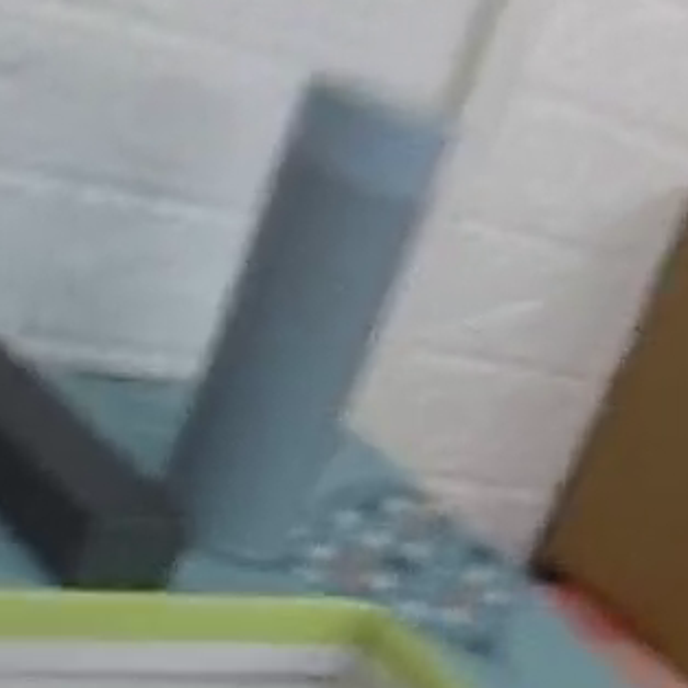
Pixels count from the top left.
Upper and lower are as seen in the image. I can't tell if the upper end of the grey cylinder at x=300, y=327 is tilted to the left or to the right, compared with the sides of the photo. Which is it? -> to the right
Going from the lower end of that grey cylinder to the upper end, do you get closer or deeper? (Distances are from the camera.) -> closer
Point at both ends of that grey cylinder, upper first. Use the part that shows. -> x=379, y=100 and x=215, y=553
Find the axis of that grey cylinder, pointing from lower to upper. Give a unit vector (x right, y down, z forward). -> x=0.35, y=-0.90, z=-0.27
